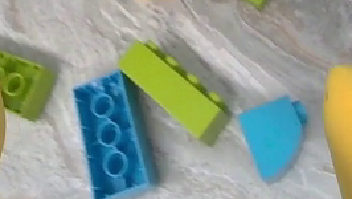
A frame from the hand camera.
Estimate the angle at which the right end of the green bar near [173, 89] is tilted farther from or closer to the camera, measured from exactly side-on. Closer to the camera by 20 degrees.
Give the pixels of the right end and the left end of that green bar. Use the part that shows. [221, 130] and [128, 49]
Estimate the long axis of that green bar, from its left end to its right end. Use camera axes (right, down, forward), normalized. (0.73, 0.60, -0.33)
